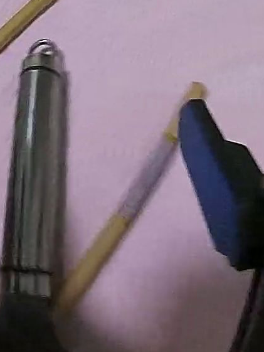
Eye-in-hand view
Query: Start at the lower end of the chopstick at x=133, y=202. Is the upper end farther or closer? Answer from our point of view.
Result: Farther
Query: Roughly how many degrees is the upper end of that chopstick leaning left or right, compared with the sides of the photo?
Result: Right by 32 deg
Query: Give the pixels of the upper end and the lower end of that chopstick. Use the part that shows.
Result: x=199, y=82 and x=57, y=313
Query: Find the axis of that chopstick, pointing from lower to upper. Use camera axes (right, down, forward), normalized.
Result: [0.48, -0.83, 0.28]
